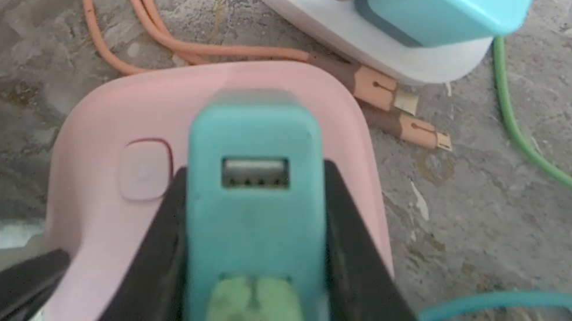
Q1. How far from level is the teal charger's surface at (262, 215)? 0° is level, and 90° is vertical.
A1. 6 degrees.

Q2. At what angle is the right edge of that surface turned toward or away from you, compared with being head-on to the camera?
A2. 1 degree away from me.

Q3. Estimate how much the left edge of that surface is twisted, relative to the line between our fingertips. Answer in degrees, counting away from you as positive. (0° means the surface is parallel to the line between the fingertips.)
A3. 2

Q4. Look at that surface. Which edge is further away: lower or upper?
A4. The lower edge.

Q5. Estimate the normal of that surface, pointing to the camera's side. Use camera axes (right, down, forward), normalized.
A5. x=0.07, y=0.16, z=-0.98

